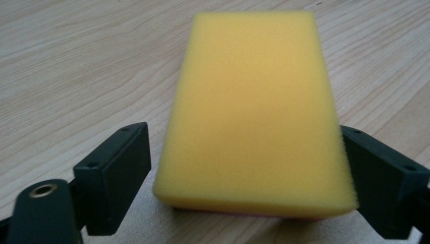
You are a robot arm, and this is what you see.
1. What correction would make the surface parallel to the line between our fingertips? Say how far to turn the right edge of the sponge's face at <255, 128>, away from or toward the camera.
Turn it 4 degrees away from the camera
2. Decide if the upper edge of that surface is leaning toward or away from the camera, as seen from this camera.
Away from the camera
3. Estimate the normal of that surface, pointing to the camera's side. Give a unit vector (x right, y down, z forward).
[-0.07, -0.50, -0.86]
